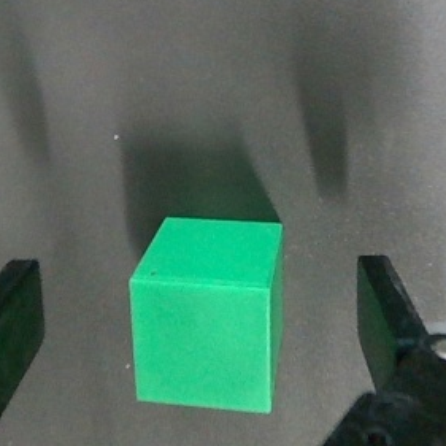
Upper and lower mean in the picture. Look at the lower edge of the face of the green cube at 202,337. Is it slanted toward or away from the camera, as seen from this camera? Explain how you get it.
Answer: Normal (right, down, forward): x=-0.16, y=0.38, z=-0.91
Result: Away
